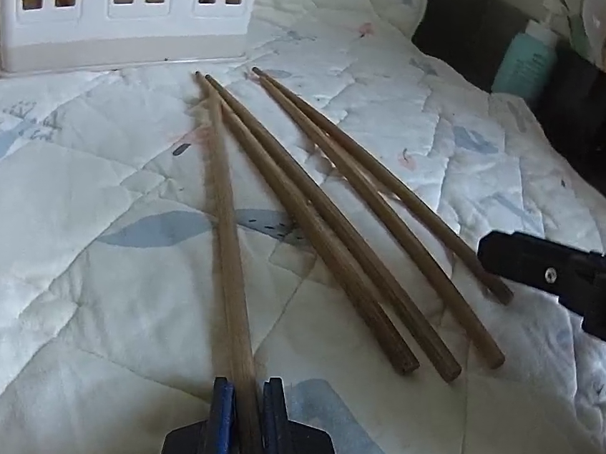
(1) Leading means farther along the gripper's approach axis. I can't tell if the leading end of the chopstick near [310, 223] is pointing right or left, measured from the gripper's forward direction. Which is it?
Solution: Left
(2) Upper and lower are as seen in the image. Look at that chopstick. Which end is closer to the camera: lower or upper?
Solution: Lower
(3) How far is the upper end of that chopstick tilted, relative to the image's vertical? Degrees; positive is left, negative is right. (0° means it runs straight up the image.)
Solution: 35
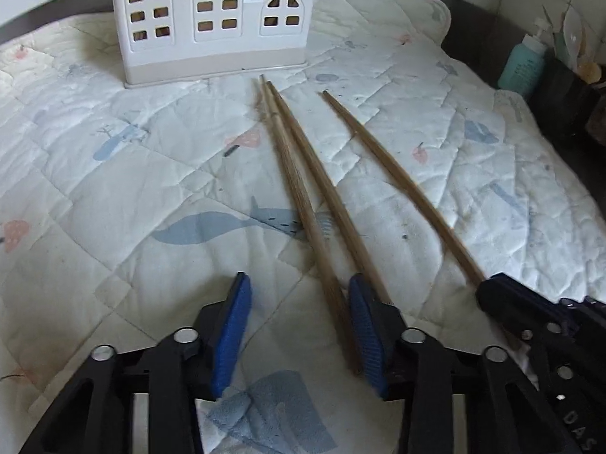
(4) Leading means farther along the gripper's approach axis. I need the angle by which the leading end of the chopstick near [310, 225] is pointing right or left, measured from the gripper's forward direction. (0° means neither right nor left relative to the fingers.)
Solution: Left by 19°
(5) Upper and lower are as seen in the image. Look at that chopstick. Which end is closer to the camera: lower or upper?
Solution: Lower
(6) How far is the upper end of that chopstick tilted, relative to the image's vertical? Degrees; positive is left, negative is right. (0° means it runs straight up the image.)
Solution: 19
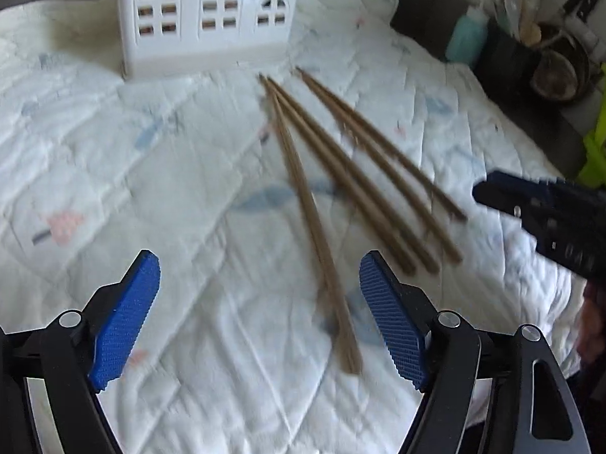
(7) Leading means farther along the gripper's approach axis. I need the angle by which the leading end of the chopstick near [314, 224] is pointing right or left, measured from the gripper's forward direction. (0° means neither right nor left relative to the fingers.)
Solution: Left by 11°
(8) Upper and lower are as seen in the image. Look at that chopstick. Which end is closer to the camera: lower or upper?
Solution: Lower
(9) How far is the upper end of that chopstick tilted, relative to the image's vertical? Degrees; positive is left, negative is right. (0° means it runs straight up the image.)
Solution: 18
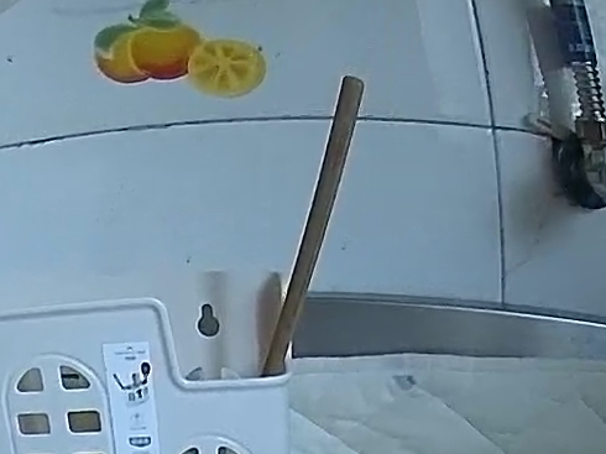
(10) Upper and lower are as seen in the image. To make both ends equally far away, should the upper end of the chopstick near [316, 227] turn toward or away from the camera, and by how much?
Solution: Turn it away from the camera by 24°
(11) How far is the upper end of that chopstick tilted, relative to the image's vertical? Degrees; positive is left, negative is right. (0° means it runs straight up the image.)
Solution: -16
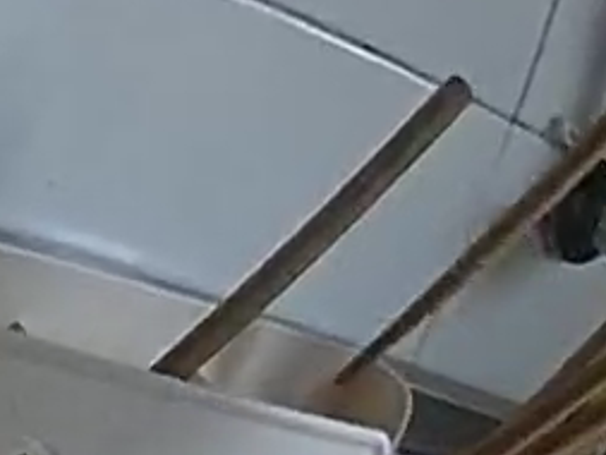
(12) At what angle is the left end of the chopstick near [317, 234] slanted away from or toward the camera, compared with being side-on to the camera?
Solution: Toward by 1°
